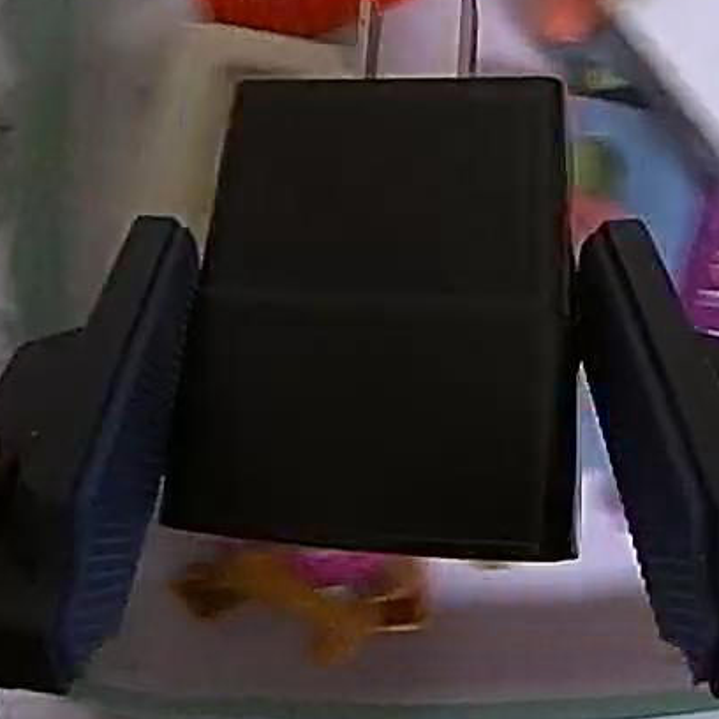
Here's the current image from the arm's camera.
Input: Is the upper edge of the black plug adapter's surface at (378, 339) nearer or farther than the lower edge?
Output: farther
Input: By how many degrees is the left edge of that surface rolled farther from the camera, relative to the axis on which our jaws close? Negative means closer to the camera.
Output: 7
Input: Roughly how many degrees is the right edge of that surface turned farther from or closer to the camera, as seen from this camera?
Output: closer by 7 degrees
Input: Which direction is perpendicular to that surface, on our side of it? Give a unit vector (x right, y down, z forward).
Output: x=-0.13, y=-0.23, z=-0.96
